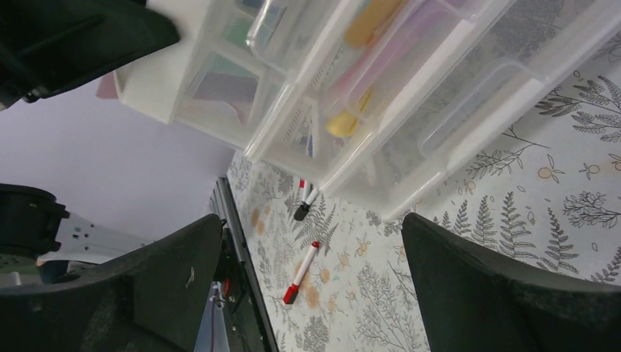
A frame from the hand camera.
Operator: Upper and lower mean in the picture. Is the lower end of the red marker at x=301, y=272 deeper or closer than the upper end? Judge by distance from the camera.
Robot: Deeper
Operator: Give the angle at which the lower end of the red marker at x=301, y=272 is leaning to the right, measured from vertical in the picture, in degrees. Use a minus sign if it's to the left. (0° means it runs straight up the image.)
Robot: -26
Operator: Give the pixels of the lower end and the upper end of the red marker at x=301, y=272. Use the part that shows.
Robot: x=286, y=304 and x=316, y=241
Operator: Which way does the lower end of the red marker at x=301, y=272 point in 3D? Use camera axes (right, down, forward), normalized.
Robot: x=-0.41, y=0.89, z=0.21
